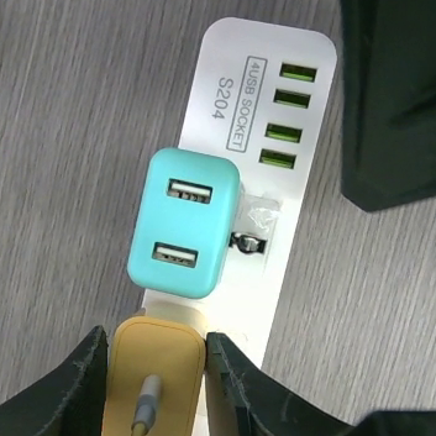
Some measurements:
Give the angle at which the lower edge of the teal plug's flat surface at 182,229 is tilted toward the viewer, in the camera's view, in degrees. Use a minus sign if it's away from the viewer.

3

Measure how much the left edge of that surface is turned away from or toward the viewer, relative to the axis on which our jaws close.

9 degrees away from the viewer

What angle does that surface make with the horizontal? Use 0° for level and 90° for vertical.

1 degree

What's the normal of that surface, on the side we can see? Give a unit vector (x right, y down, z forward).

[-0.05, -0.08, -1.00]

